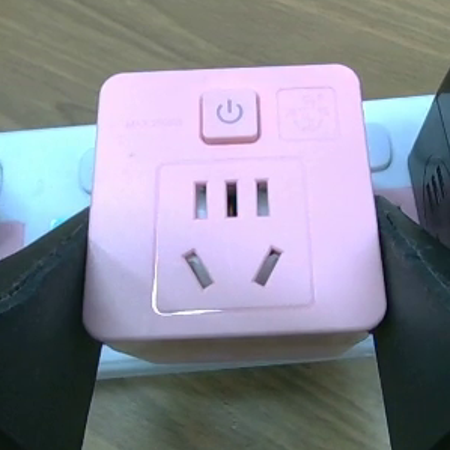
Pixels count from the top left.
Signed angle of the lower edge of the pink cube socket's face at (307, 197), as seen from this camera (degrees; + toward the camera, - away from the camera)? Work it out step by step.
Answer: Normal (right, down, forward): (-0.04, -0.14, -0.99)
Result: 11
